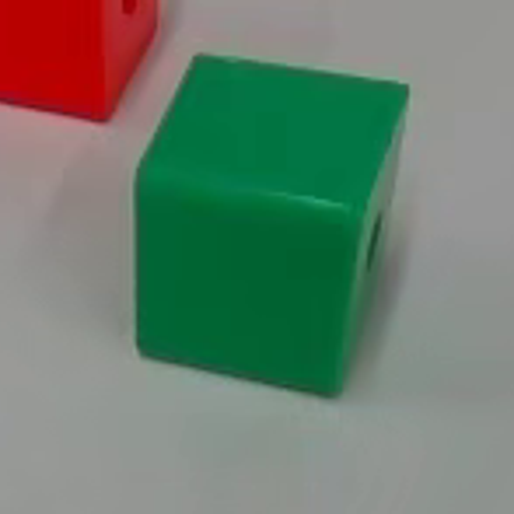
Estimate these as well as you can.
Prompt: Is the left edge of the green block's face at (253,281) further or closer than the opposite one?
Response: Further

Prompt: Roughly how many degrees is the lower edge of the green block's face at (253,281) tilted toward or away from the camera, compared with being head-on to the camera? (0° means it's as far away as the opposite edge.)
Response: 35 degrees away

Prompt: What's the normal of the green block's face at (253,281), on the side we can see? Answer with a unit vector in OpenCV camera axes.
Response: x=-0.21, y=0.55, z=-0.81

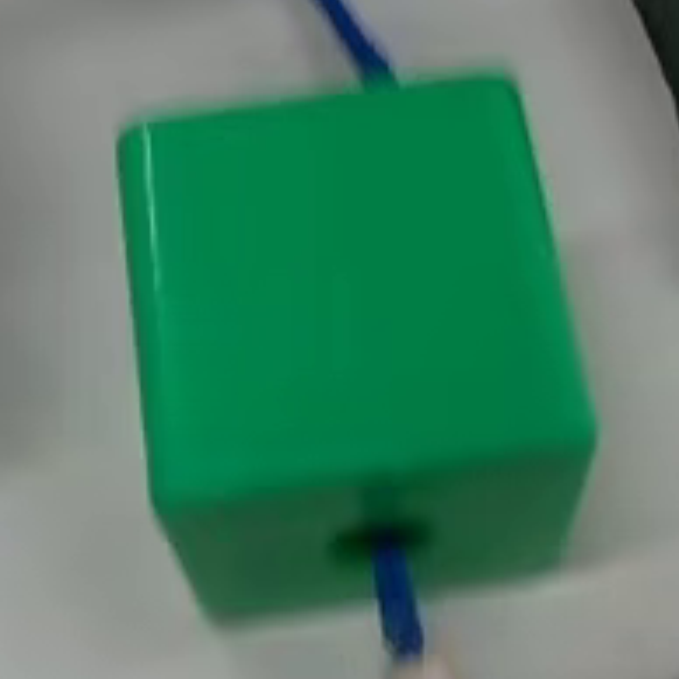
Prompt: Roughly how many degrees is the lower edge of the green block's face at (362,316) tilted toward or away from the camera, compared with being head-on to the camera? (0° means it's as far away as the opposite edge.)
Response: 29 degrees toward

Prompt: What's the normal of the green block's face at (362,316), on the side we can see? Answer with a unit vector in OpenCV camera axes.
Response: x=-0.01, y=-0.47, z=-0.89

